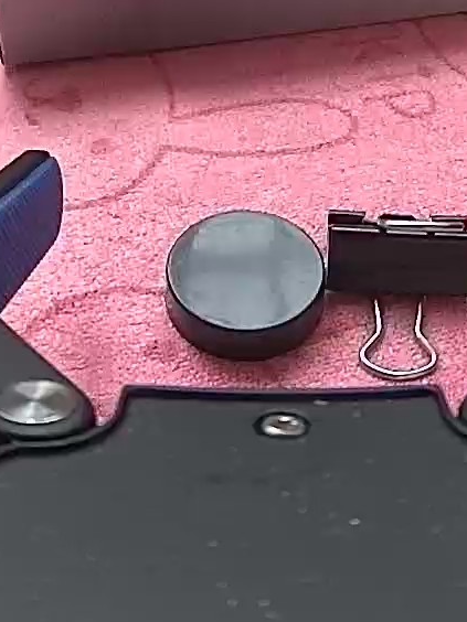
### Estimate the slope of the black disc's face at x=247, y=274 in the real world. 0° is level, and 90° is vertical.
2°

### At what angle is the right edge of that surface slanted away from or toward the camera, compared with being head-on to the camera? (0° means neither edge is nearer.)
0°

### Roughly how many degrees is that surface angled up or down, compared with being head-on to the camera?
up by 37°

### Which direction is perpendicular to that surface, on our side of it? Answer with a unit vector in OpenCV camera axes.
x=-0.02, y=-0.56, z=-0.83

